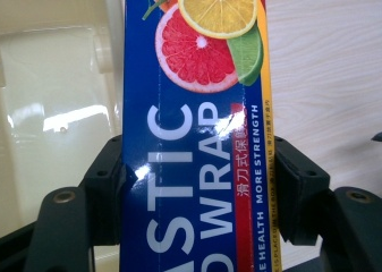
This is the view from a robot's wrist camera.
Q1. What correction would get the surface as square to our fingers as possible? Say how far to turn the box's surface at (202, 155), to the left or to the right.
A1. turn it left by 3°

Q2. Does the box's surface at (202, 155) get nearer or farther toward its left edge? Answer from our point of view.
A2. nearer

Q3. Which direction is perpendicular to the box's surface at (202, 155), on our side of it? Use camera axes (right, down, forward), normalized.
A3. x=0.14, y=-0.14, z=-0.98

